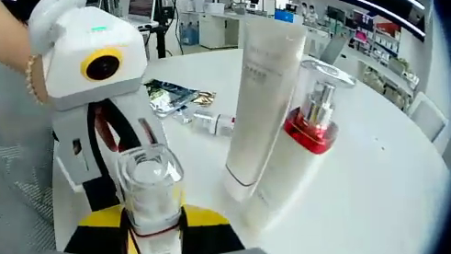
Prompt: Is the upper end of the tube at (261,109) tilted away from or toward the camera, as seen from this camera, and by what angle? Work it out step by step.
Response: Ends: upper (277,18); lower (230,197)
Axis, lower to upper (right, down, forward): (0.18, -0.83, -0.53)
Result: toward by 31°

